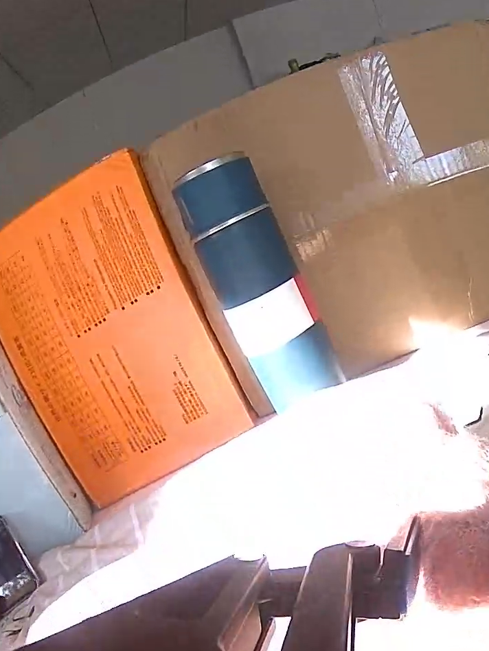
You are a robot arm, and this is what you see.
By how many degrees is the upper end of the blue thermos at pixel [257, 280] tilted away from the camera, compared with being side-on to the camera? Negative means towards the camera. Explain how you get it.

Ends: upper [207, 161]; lower [313, 397]
Axis, lower to upper (right, down, forward): (-0.45, -0.88, -0.16)
Result: -6

